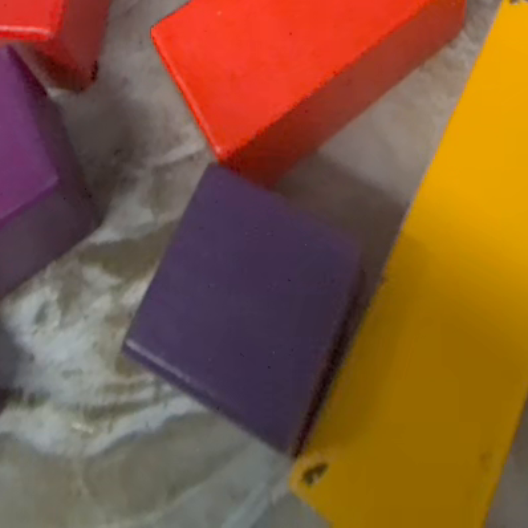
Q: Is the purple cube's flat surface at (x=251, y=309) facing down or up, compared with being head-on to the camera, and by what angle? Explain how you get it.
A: Normal (right, down, forward): x=-0.14, y=-0.12, z=-0.98
Result: Up by 5 degrees.
